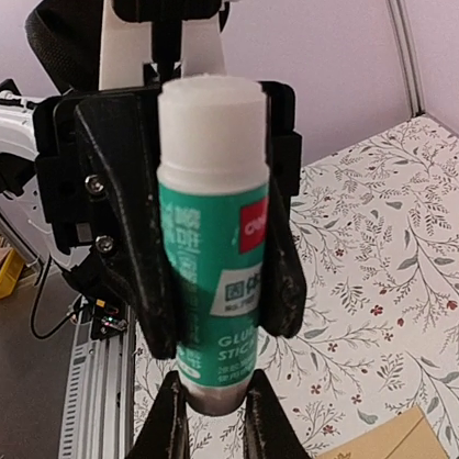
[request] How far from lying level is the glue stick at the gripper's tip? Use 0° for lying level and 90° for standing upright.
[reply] 64 degrees
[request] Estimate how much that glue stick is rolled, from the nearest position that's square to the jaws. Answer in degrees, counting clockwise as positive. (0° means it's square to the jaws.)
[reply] 0
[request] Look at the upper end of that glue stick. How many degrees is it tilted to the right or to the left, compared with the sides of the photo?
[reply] Left by 2 degrees
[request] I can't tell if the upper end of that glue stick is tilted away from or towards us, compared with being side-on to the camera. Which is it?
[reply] Towards
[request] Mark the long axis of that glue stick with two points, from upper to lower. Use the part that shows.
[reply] (210, 75) and (220, 415)
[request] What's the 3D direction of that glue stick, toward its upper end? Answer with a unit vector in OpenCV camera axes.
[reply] (-0.01, -0.90, -0.44)
